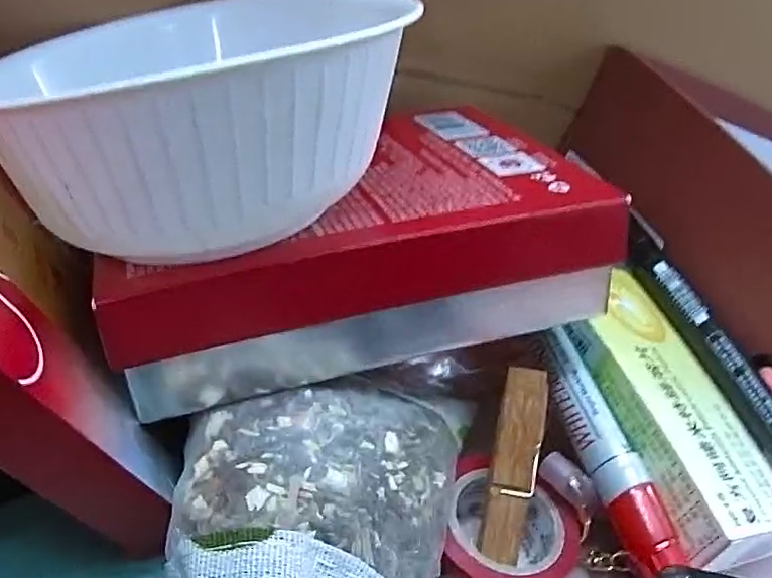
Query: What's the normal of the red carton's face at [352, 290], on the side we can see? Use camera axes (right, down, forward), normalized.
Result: x=0.32, y=0.50, z=-0.80
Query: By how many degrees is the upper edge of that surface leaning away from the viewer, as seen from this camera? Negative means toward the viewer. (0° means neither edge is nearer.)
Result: -31
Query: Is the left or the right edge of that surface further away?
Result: The right edge.
